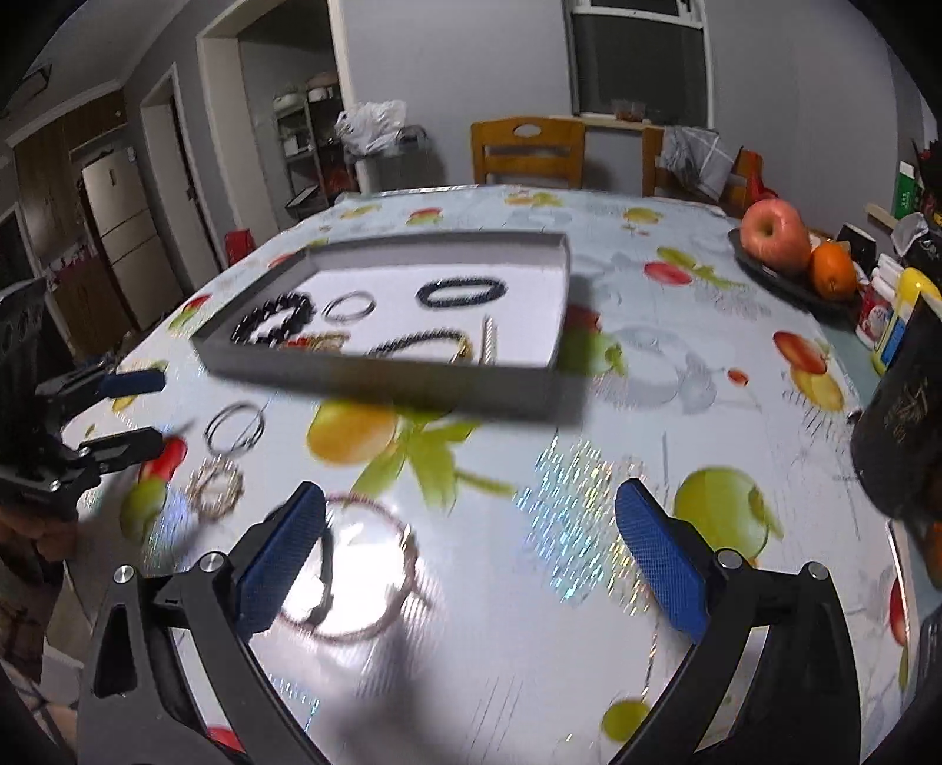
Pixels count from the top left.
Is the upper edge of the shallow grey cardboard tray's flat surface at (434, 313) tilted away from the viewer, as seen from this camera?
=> Yes.
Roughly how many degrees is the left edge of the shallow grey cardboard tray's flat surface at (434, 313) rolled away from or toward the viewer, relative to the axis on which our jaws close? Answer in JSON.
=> {"direction": "away", "degrees": 6}
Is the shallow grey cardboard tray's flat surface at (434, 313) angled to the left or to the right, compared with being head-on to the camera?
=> Left.
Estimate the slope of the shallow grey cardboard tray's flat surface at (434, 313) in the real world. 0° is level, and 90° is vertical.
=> 1°.
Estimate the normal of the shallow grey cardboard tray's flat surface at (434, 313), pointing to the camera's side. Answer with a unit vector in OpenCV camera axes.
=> (-0.10, -0.74, -0.67)
